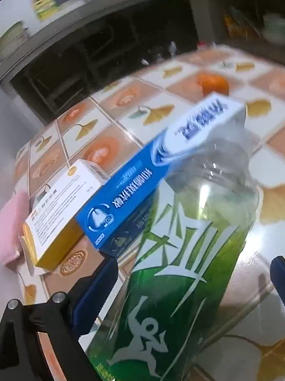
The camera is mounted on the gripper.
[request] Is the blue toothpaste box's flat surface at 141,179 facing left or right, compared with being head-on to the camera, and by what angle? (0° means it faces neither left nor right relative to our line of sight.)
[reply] Left by 23°.
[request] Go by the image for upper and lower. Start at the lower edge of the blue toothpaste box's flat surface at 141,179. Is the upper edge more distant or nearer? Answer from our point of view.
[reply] More distant.
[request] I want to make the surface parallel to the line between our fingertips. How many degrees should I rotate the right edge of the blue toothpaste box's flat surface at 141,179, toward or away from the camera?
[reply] Turn it away from the camera by 7°.
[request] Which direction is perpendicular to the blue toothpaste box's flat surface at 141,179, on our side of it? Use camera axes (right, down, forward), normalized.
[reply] x=-0.34, y=-0.44, z=-0.83
